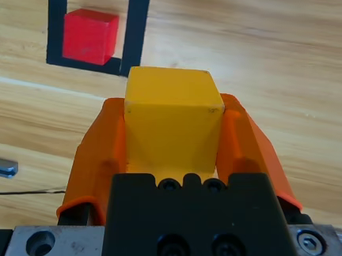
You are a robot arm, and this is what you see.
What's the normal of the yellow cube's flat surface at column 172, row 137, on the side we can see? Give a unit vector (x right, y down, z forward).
(0.04, 0.55, -0.83)
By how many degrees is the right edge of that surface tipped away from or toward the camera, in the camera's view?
3° away
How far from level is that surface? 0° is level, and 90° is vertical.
9°
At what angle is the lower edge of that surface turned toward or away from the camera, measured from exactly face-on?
35° away
